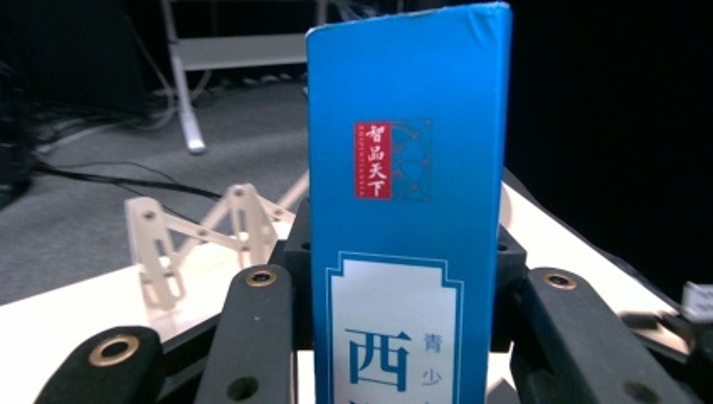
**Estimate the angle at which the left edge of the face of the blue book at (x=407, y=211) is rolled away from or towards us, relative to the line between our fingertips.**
away from us by 14°

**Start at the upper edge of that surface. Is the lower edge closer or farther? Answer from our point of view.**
farther

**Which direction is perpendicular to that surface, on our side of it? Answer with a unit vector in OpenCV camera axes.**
[-0.24, 0.18, -0.95]

